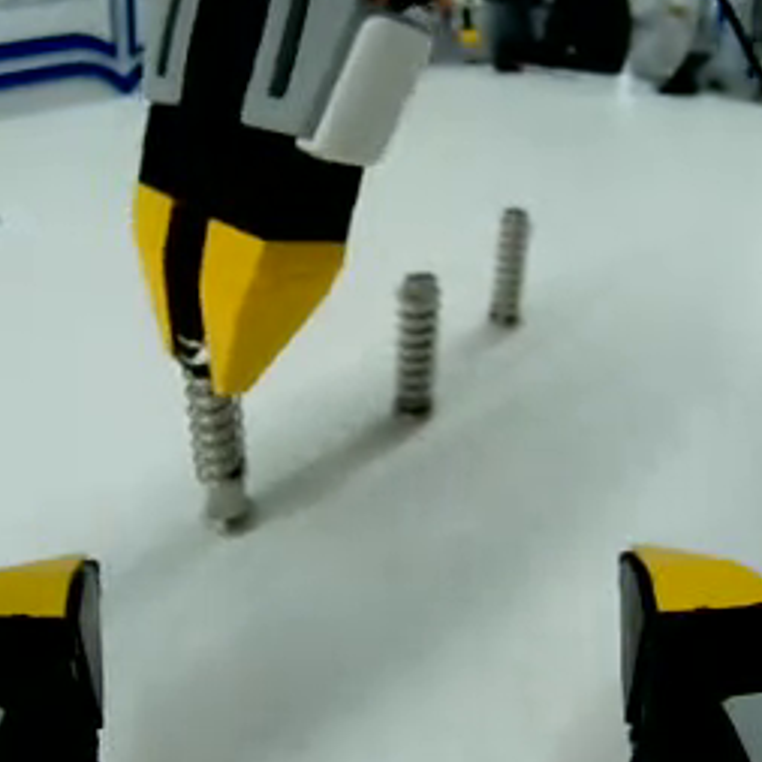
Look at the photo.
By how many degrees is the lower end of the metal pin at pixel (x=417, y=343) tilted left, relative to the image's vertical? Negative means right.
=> 2
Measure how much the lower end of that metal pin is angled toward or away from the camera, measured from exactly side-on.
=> 31 degrees away.
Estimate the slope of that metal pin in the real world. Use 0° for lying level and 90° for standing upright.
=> 88 degrees.
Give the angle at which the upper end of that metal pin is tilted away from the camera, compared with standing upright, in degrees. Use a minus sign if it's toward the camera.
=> 0
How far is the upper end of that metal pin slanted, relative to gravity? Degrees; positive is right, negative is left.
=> -2
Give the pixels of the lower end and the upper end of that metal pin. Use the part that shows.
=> (x=414, y=414) and (x=419, y=272)
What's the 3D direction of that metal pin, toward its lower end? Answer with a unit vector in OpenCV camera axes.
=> (0.00, 0.83, 0.56)
